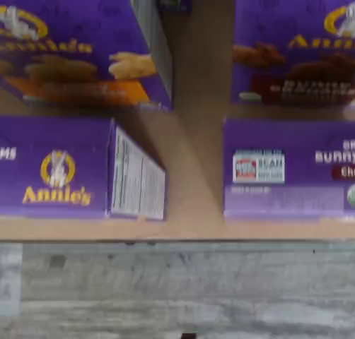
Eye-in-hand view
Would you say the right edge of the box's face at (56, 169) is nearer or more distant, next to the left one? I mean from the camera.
nearer

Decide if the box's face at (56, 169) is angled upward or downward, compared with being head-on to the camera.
up

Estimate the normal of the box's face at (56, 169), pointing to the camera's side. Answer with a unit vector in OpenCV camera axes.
x=-0.09, y=-0.16, z=-0.98

